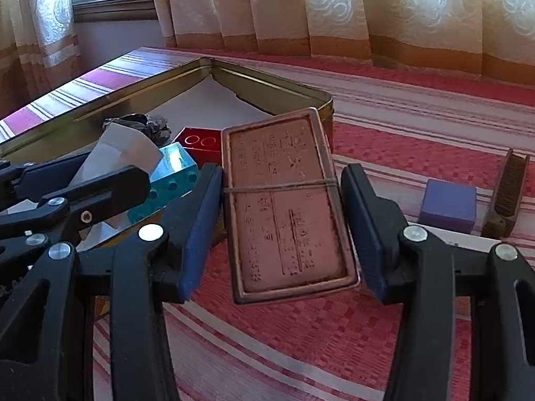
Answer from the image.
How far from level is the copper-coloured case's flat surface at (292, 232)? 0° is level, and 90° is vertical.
26 degrees
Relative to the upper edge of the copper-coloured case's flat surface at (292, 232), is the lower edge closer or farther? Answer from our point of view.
closer
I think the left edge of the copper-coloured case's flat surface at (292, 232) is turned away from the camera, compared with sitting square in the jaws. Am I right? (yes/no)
yes
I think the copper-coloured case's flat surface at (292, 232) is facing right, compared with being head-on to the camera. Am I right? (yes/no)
no
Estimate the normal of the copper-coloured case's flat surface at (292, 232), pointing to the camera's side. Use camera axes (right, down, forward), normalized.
[-0.22, -0.33, -0.92]
